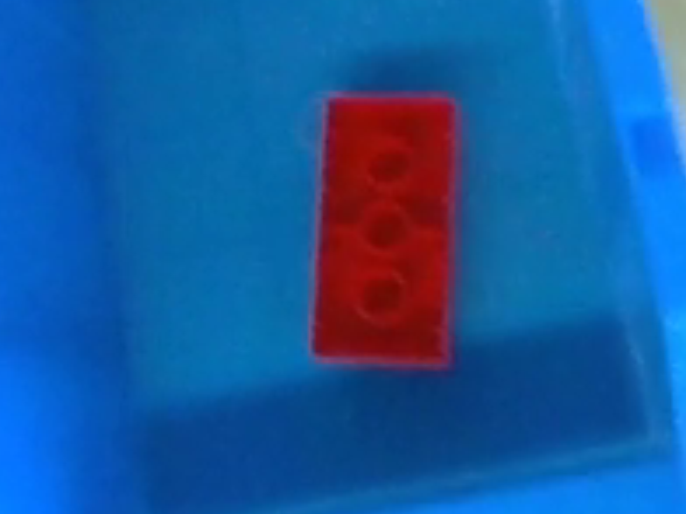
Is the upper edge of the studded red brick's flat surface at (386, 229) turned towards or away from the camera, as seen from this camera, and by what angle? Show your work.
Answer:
Normal (right, down, forward): [-0.08, -0.10, -0.99]
Result: Away by 7 deg
